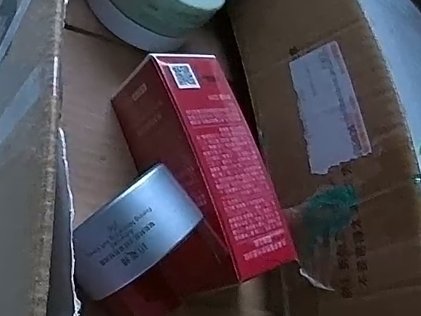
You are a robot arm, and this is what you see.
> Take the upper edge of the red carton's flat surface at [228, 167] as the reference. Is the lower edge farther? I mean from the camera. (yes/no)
No.
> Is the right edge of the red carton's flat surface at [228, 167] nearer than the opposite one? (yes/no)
No.
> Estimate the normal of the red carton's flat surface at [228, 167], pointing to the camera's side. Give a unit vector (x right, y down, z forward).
x=0.57, y=-0.42, z=-0.71
